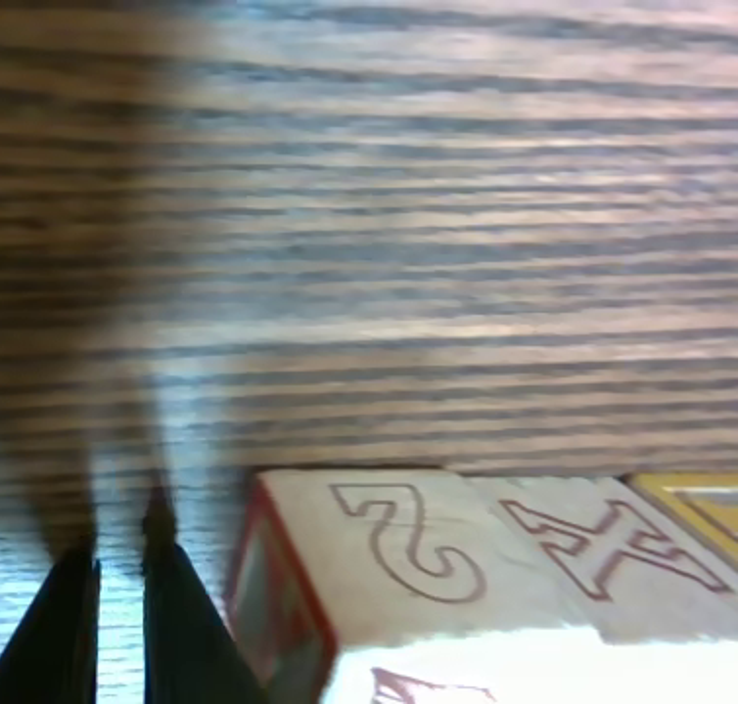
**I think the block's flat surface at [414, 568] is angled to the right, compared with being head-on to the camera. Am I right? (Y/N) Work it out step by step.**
Normal (right, down, forward): x=0.22, y=-0.90, z=-0.38
Result: Y

